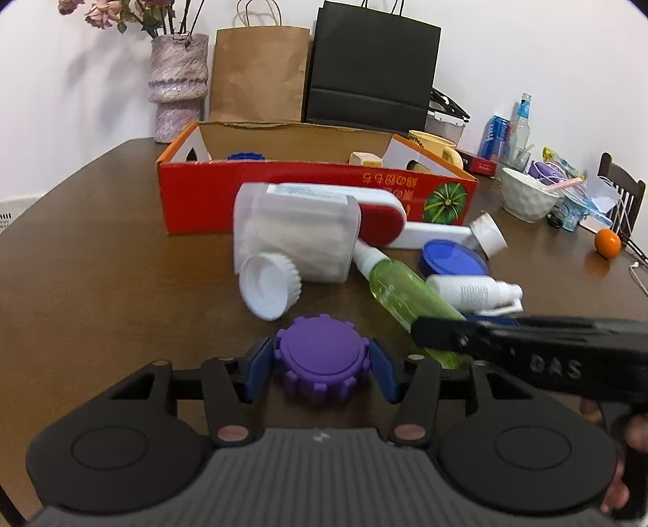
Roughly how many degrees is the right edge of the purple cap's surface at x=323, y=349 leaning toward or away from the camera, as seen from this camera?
1 degree away from the camera.

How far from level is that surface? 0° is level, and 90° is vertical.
8 degrees.

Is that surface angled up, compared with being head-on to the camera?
Yes.

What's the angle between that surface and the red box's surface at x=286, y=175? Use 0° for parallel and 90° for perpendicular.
88 degrees.

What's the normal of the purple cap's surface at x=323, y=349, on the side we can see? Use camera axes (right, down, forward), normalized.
x=0.01, y=-0.77, z=-0.63

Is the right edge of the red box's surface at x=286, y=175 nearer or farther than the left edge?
Farther.

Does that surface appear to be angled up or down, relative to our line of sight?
Down.

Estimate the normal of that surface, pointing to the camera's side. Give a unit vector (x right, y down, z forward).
x=0.23, y=0.65, z=-0.72

